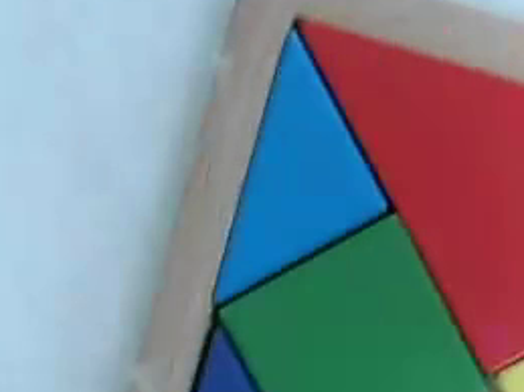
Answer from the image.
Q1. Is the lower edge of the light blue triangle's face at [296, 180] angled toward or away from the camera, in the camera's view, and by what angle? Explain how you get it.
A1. Normal (right, down, forward): (-0.30, -0.15, -0.94)
Result: 10 degrees toward the camera

